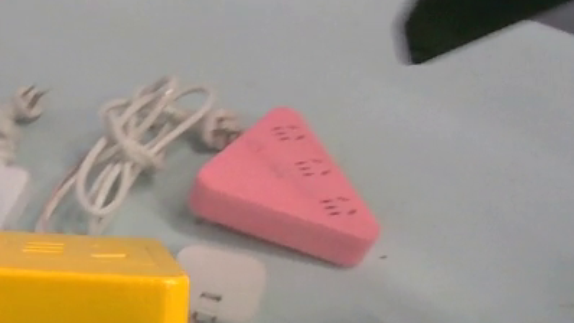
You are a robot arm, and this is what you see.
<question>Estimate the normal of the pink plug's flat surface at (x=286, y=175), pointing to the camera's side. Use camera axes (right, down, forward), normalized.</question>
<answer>x=0.32, y=-0.74, z=-0.58</answer>
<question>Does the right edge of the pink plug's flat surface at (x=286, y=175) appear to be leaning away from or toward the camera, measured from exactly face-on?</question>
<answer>away from the camera</answer>
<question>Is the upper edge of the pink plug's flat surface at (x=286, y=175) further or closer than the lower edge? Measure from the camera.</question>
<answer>further</answer>
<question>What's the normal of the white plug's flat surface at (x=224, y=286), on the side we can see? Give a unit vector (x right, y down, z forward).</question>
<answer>x=0.18, y=-0.67, z=-0.72</answer>
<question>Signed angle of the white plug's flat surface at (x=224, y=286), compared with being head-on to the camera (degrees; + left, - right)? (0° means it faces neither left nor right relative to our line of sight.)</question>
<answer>-9</answer>
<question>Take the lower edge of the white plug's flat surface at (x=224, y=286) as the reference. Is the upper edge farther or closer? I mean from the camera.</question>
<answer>farther</answer>
